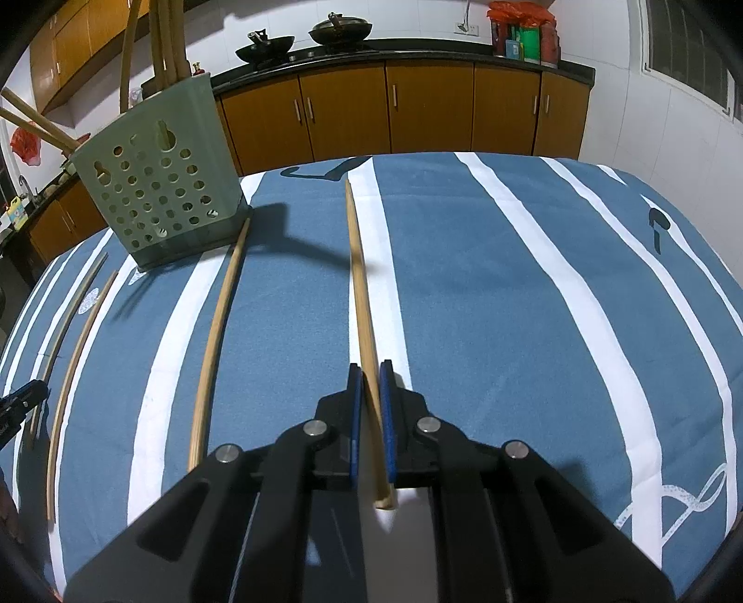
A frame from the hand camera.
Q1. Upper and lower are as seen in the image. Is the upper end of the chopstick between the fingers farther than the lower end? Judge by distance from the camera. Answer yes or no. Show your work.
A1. Ends: upper (349,177); lower (385,509)
Axis, lower to upper (right, down, forward): (-0.10, -0.73, 0.68)
Result: yes

